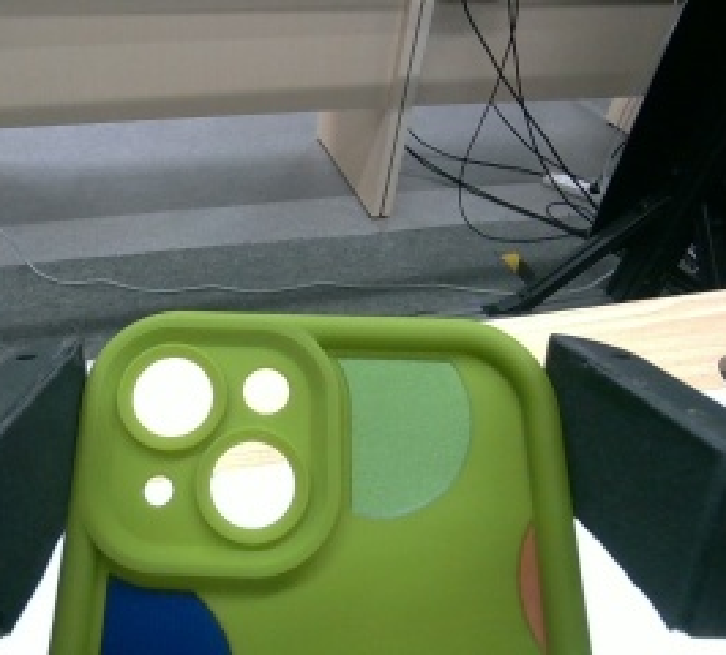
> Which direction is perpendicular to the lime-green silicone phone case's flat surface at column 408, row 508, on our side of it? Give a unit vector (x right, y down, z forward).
x=0.18, y=-0.21, z=-0.96
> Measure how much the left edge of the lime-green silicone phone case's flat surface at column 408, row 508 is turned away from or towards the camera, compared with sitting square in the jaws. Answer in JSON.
{"direction": "towards", "degrees": 1}
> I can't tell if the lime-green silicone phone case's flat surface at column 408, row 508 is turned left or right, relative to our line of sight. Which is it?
right
